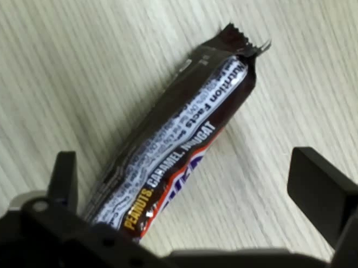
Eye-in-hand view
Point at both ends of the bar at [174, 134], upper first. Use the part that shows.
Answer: [247, 29] and [104, 234]
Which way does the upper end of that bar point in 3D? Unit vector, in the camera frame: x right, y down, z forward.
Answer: [0.56, -0.82, -0.11]
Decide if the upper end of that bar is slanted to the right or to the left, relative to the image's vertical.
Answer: To the right
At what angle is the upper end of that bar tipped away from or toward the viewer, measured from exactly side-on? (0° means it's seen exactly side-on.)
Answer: 8 deg toward the viewer
